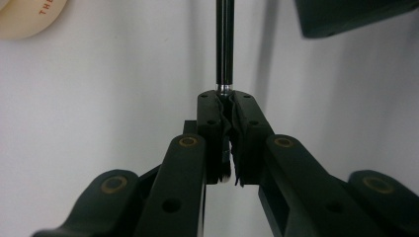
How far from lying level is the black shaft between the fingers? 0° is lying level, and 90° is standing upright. 4°
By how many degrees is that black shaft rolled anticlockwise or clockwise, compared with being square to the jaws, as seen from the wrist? 0°
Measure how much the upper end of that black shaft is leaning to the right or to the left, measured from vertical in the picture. right by 1°
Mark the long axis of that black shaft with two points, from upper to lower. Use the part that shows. (225, 0) and (224, 84)
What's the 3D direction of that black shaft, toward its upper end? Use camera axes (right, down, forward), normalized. (0.00, -0.96, -0.27)
